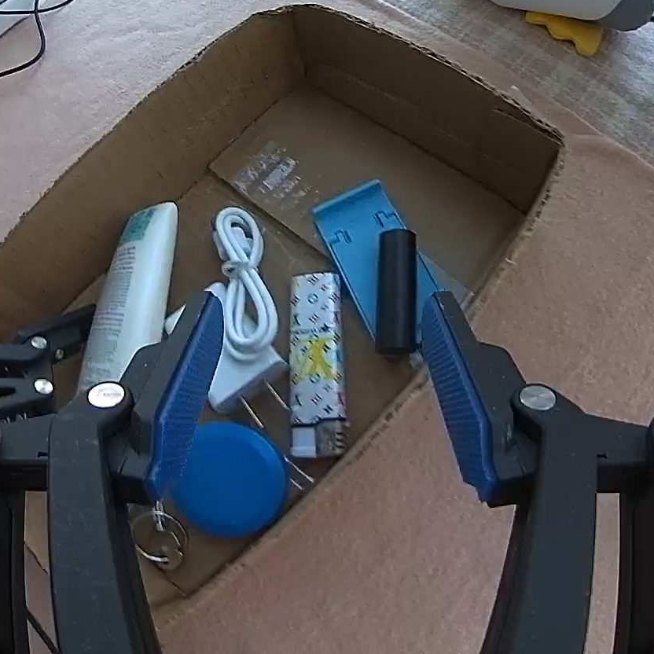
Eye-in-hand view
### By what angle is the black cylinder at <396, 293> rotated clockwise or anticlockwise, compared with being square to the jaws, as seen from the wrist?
Clockwise by 5°.

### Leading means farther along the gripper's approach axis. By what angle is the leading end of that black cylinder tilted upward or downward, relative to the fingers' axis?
Up by 49°.

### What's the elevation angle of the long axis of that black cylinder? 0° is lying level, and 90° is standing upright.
6°.

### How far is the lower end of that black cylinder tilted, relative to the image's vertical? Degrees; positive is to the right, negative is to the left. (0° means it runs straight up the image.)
-2

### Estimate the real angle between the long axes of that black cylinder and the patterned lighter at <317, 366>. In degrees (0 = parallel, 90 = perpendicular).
8°.

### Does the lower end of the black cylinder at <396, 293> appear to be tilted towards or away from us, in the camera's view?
Towards.

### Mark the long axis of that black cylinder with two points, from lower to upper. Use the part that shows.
<394, 358> and <398, 228>

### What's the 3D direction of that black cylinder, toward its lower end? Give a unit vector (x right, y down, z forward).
(-0.07, 0.99, -0.14)

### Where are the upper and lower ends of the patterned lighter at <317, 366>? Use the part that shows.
<315, 272> and <319, 459>

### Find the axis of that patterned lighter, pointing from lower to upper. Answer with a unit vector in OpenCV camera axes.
(-0.03, -0.97, 0.25)

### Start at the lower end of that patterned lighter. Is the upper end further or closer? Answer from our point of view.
Further.

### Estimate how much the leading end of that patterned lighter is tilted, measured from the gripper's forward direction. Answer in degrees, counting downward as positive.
-43

